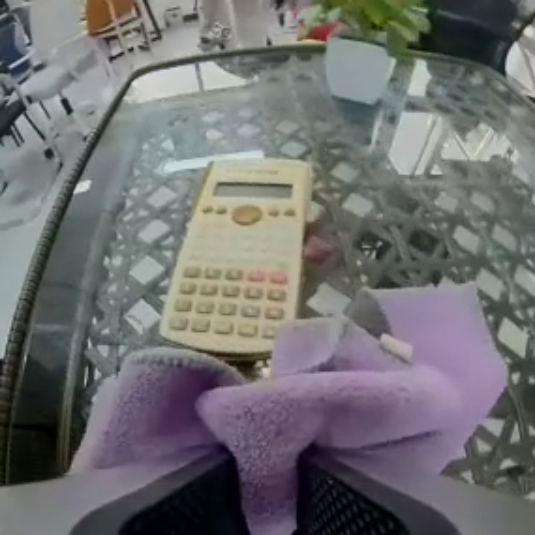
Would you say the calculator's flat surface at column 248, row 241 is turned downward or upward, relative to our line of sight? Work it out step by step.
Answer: Normal (right, down, forward): (-0.04, -0.53, -0.85)
Result: Upward
